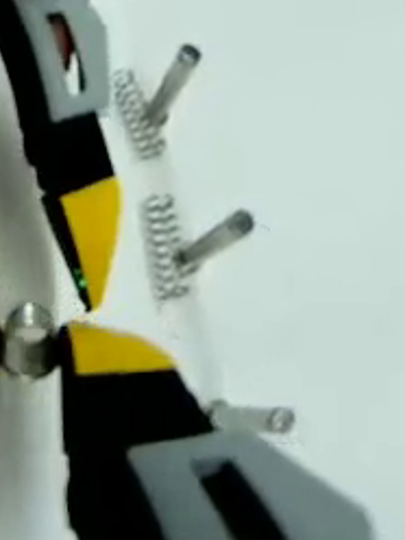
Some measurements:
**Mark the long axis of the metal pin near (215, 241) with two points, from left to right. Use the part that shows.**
(177, 265) and (252, 215)

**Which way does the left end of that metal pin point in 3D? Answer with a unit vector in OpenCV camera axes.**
x=-0.45, y=0.24, z=0.86

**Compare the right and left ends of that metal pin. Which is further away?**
Left

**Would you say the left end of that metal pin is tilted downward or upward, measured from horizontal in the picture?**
Down

